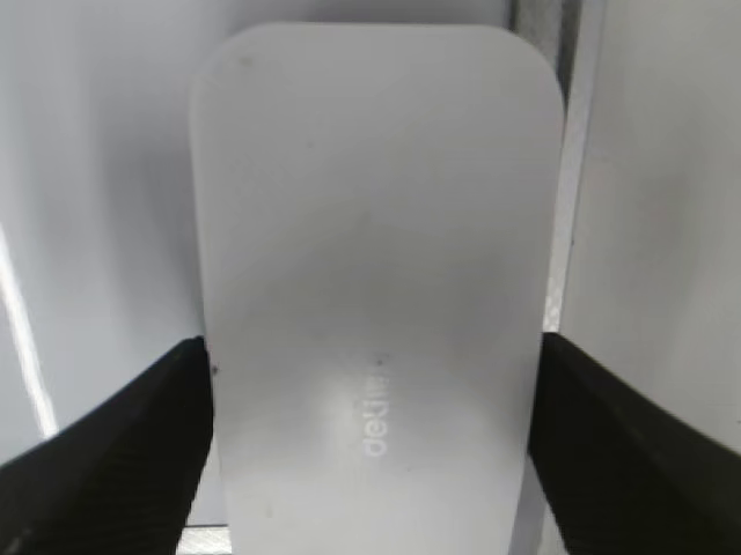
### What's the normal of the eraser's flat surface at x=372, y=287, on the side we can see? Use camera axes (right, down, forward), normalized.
(0.10, 0.33, -0.94)

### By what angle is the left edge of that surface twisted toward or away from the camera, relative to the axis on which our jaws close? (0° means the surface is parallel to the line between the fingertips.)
4° toward.

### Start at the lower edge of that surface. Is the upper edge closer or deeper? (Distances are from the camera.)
Closer.

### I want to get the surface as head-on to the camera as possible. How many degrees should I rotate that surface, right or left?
Turn it 6° left.

